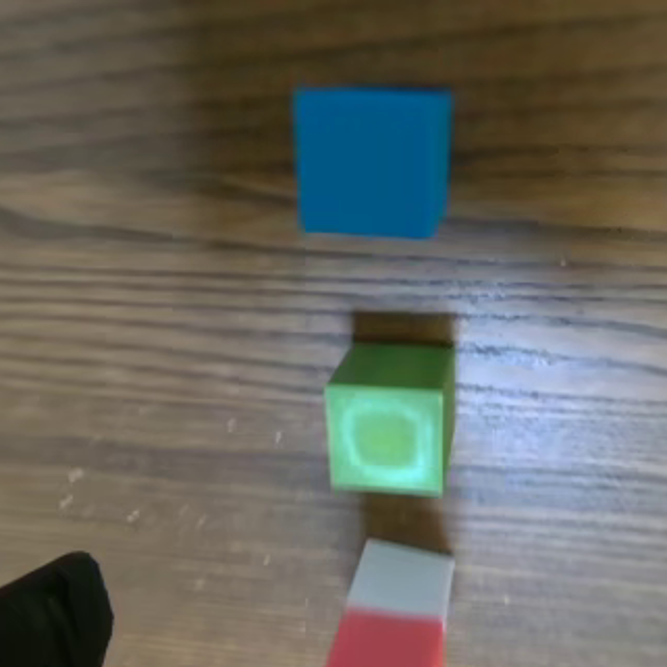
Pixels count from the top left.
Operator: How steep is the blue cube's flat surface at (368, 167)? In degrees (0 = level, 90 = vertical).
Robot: 2 degrees
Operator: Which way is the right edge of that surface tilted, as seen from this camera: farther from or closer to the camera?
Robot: Closer
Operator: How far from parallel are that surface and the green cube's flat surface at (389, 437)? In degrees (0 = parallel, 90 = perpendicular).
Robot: 1 degree
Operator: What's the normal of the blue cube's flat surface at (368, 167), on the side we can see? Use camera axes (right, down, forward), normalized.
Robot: (-0.27, 0.30, -0.92)
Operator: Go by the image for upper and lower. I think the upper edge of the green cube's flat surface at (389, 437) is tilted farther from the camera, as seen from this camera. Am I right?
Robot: No
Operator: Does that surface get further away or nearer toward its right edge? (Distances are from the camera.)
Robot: Nearer
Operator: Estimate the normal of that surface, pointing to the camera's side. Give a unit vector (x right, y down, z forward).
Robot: (-0.29, 0.28, -0.92)
